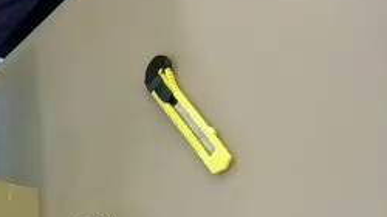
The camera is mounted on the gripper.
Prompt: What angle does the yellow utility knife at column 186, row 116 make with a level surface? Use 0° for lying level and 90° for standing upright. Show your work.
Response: Ends: upper column 145, row 64; lower column 225, row 169
Axis, lower to upper (right, down, forward): x=-0.50, y=-0.61, z=0.61
Up: x=-0.64, y=-0.26, z=-0.72
Result: 2°

